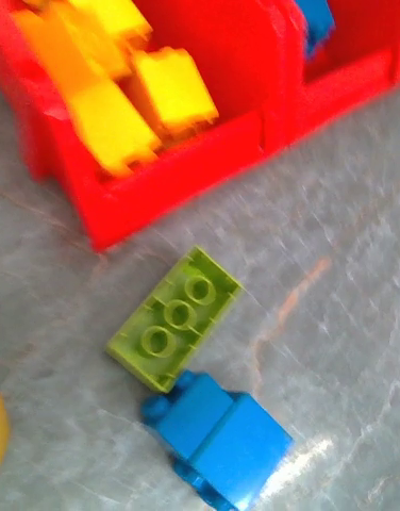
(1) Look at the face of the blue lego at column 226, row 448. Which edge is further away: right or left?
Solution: Right.
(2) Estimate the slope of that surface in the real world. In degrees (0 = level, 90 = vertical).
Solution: 0 degrees.
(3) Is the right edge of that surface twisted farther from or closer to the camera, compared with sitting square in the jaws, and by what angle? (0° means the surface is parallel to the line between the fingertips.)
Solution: 21 degrees farther.
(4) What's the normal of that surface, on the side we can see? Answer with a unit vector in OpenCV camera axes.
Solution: x=0.33, y=-0.29, z=-0.90
